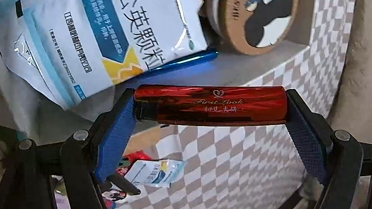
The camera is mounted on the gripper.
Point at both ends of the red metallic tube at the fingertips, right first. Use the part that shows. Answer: (287,105) and (133,102)
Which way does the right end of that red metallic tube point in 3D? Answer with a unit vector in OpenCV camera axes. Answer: (0.99, 0.04, -0.14)
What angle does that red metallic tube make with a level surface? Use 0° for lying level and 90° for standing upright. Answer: 39°.
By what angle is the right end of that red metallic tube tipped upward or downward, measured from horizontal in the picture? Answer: Downward by 1°.
